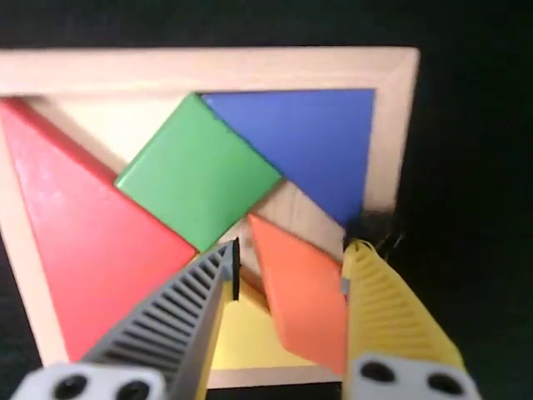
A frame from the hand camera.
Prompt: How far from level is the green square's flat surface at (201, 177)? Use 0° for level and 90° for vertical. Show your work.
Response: Normal (right, down, forward): [0.08, 0.41, -0.91]
Up: [0.07, 0.40, -0.92]
Result: 1 degree

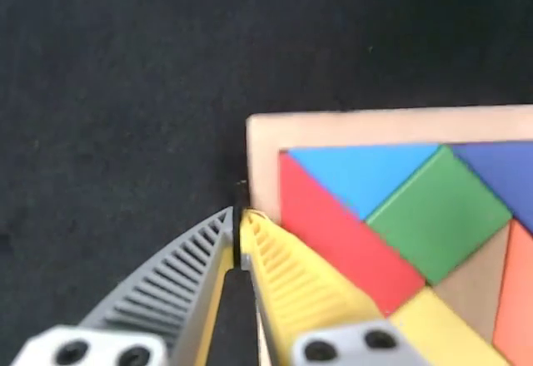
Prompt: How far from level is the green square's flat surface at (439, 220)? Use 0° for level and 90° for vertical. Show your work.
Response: Normal (right, down, forward): [0.04, 0.31, -0.95]
Up: [0.05, 0.29, -0.96]
Result: 1 degree

